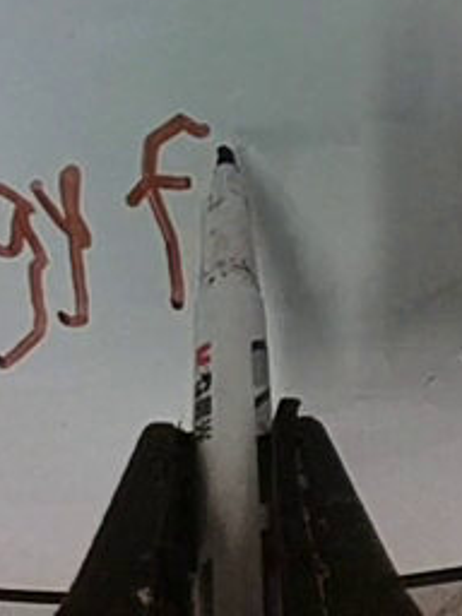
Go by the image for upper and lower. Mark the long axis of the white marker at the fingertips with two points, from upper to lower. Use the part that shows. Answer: [229, 147] and [232, 615]
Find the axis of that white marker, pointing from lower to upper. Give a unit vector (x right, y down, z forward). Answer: (0.00, -0.60, 0.80)
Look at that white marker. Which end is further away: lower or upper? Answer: the upper end
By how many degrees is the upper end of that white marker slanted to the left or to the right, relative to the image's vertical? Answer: 0°
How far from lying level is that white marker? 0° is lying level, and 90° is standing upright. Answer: 29°
